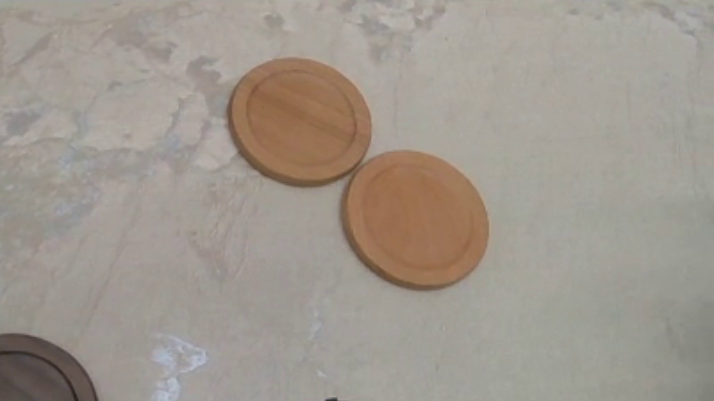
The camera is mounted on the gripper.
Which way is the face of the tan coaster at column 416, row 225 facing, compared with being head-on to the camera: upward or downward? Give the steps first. Normal (right, down, forward): (0.35, -0.45, -0.82)
Result: upward
